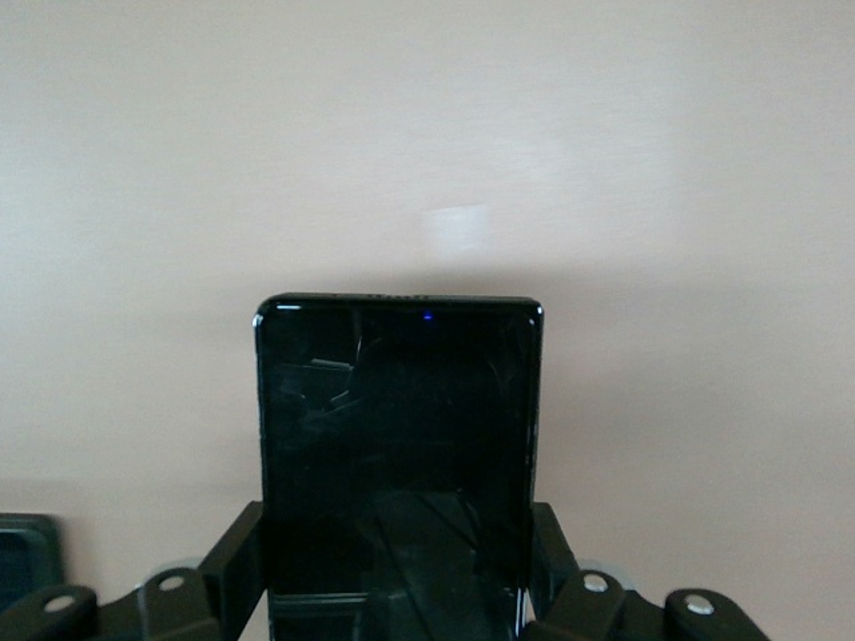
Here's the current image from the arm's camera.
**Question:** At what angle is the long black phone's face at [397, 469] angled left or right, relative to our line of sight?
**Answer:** 5° left

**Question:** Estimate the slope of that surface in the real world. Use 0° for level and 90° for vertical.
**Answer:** 3°

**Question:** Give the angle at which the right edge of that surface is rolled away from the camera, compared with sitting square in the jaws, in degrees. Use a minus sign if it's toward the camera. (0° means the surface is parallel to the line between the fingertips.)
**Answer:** -1

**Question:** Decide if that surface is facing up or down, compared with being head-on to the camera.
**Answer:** down

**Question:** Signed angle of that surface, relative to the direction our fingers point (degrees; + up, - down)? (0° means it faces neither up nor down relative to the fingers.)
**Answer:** -4

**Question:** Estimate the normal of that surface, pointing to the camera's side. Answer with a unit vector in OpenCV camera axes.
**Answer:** [-0.03, 0.14, -0.99]

